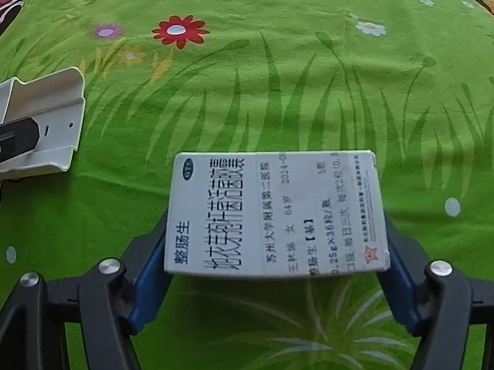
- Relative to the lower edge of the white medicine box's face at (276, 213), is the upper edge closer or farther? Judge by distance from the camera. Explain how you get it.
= Normal (right, down, forward): x=-0.08, y=-0.34, z=-0.94
Result: farther
